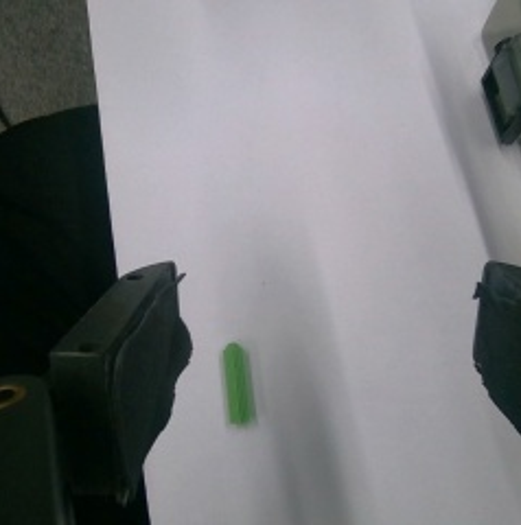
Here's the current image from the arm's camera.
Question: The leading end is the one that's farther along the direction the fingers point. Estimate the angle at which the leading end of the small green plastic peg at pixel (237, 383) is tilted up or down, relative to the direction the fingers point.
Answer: up by 59°

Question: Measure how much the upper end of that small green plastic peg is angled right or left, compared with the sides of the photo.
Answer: left by 6°

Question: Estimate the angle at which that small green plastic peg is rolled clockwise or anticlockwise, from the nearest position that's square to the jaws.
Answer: anticlockwise by 9°

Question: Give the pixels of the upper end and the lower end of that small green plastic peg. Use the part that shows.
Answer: (233, 342) and (242, 425)

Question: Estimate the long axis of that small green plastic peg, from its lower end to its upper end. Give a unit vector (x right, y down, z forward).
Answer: x=-0.12, y=-0.97, z=0.23

